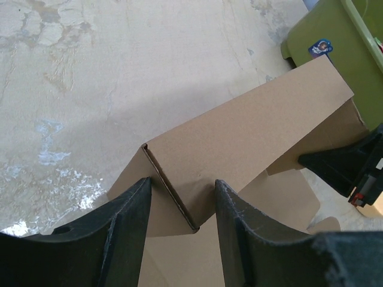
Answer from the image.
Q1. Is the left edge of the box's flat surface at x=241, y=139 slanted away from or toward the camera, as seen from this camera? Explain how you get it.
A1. Normal (right, down, forward): [0.39, -0.33, -0.86]
Result: toward

